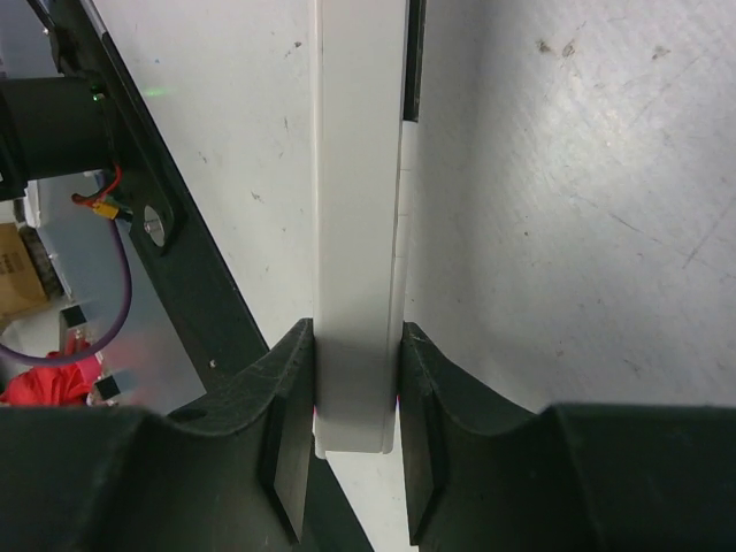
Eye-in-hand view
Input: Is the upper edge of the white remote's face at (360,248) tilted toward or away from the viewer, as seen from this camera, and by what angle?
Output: 19° toward
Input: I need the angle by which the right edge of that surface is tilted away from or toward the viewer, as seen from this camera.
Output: 3° toward
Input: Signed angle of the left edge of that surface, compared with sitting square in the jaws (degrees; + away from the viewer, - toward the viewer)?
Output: 2
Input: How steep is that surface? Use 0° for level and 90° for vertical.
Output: 43°
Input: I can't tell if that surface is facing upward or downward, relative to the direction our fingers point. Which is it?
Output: up
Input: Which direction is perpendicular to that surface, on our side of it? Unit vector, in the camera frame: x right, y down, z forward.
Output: x=-0.03, y=0.38, z=-0.93
